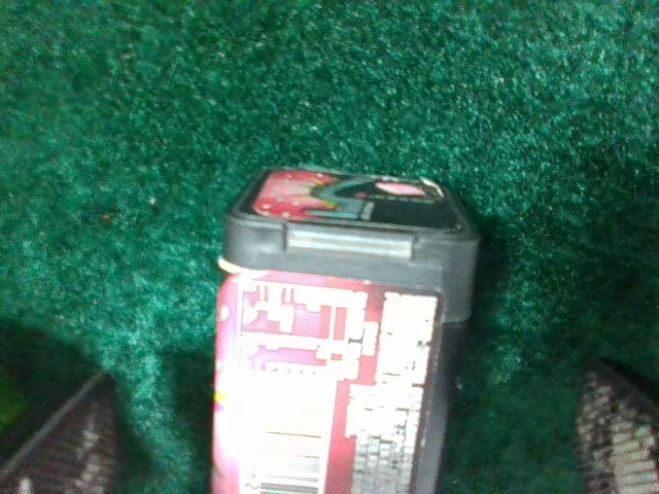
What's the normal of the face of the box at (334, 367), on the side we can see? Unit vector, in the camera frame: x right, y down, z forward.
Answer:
x=-0.01, y=0.35, z=-0.94
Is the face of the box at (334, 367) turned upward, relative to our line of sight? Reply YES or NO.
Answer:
NO
